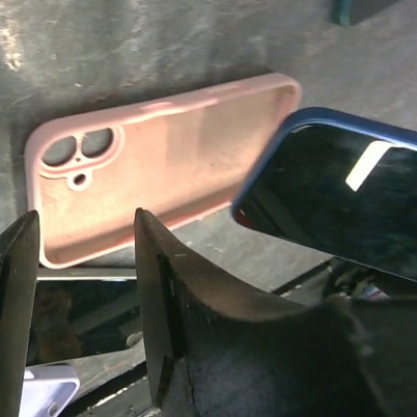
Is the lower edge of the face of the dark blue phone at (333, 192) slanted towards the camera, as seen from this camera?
no
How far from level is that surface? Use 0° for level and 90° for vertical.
47 deg
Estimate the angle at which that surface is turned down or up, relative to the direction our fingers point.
up by 2 deg
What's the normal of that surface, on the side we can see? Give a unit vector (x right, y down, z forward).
x=-0.13, y=0.77, z=-0.63
